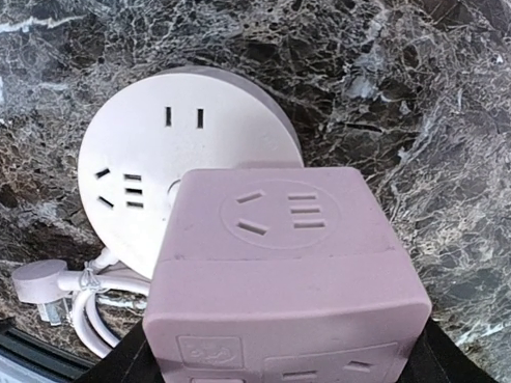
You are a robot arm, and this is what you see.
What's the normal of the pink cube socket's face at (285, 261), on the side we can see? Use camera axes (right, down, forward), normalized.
[0.02, -0.84, -0.54]

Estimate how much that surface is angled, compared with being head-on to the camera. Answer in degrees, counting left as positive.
-5

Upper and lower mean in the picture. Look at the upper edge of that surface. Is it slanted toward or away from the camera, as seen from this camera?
away

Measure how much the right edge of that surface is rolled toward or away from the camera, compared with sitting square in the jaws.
away by 4 degrees

